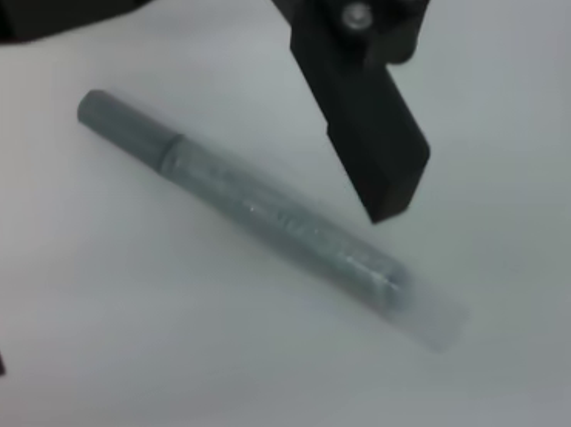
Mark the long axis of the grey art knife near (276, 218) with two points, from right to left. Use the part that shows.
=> (457, 333) and (84, 96)
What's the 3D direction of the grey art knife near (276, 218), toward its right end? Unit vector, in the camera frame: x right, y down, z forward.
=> [0.81, 0.52, -0.29]
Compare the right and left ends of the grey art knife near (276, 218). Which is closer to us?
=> Right.
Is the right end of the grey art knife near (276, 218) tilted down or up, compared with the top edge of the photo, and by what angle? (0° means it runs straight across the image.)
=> Down by 32 degrees.
